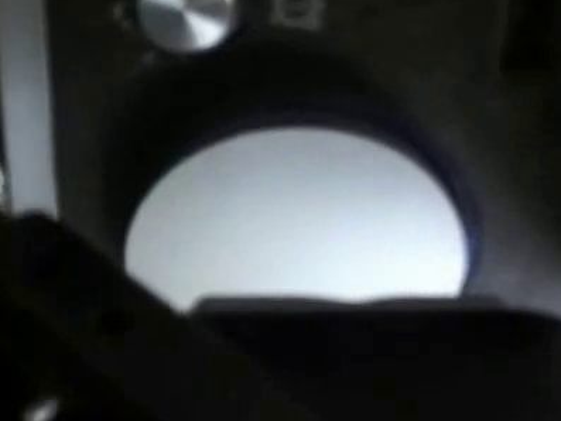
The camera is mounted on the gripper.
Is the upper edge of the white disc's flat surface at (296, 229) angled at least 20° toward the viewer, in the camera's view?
yep
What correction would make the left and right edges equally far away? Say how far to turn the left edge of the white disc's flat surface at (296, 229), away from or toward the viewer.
turn it 11° away from the viewer
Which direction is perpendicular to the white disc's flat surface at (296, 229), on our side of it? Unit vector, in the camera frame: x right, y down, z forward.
[0.15, 0.60, -0.79]
